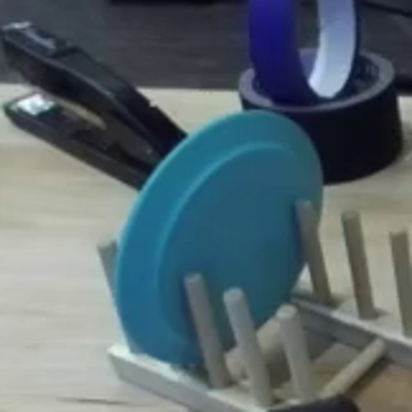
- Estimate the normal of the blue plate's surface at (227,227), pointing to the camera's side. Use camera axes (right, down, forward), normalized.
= x=0.67, y=0.36, z=-0.65
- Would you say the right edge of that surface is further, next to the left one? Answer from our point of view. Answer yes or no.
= Yes.
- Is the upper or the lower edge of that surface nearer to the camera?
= Upper.
